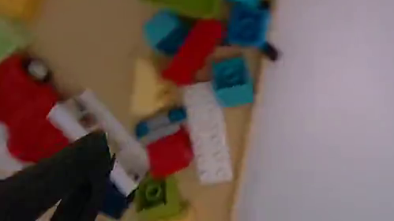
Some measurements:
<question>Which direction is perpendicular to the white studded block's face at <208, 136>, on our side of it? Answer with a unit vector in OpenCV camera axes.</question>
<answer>[-0.15, 0.30, -0.94]</answer>
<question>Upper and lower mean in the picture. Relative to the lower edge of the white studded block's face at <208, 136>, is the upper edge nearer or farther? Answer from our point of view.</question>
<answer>Nearer</answer>
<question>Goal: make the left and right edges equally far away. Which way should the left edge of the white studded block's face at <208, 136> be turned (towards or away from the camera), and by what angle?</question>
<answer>Turn it towards the camera by 7°</answer>
